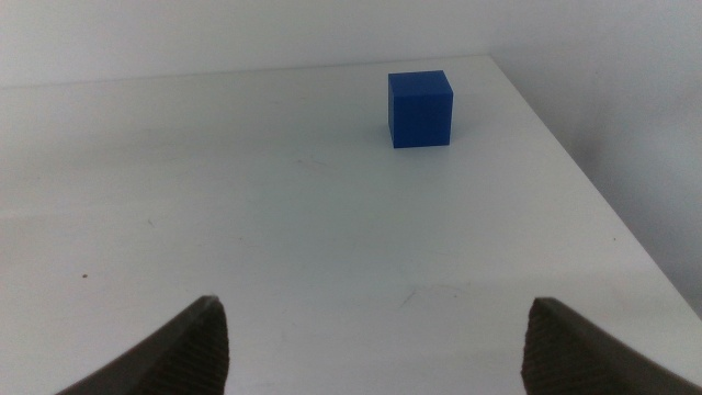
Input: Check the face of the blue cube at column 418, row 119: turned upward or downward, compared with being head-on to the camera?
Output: down
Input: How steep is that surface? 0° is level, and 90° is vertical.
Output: 89 deg
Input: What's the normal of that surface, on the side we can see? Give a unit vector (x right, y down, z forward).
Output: (0.06, 0.59, -0.81)
